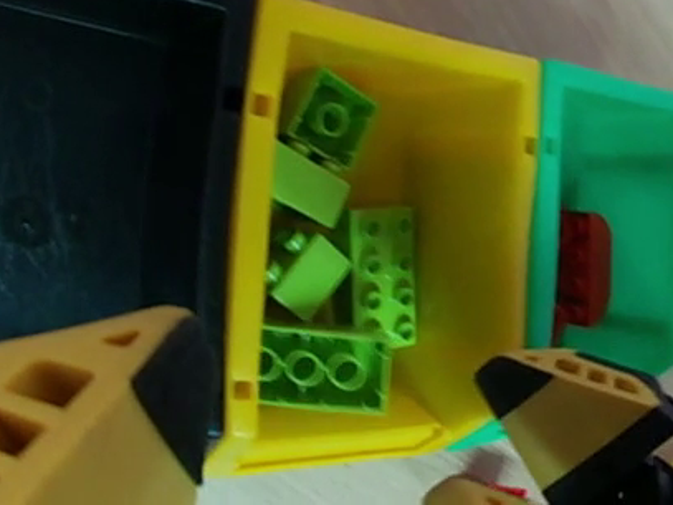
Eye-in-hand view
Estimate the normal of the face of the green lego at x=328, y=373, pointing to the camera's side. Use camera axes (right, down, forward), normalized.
x=0.34, y=0.15, z=-0.93
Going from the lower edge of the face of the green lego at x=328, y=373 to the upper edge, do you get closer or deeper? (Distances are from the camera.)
closer
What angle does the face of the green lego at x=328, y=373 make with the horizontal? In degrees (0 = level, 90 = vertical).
8°
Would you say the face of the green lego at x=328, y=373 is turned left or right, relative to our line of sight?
right
